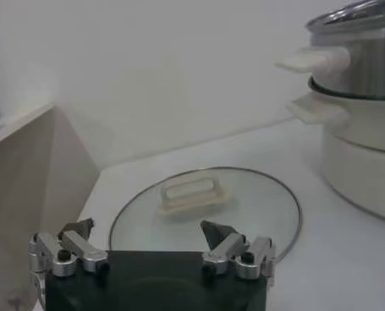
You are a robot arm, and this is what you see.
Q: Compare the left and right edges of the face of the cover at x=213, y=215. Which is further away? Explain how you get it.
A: Normal (right, down, forward): (-0.21, -0.88, -0.42)
Result: left
